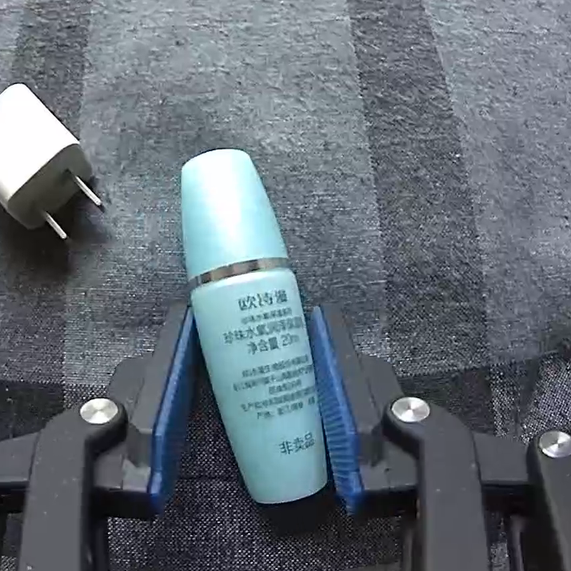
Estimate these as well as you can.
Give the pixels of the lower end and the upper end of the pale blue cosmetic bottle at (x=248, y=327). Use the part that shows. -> (x=290, y=501) and (x=209, y=151)
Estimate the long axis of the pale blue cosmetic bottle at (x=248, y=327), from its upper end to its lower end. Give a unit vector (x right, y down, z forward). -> [0.24, 0.96, -0.14]
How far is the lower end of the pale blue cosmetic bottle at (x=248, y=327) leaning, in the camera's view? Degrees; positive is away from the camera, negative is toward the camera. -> -5
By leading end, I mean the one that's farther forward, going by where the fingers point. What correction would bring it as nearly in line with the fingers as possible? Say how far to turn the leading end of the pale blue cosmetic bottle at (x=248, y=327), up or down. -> Turn it down by 55 degrees.
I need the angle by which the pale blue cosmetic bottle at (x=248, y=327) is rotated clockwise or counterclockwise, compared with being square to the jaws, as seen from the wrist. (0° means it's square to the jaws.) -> Counterclockwise by 16 degrees.
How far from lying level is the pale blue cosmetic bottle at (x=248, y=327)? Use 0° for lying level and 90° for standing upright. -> 1 degree.
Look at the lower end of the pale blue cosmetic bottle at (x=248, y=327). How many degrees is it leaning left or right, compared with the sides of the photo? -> Right by 13 degrees.
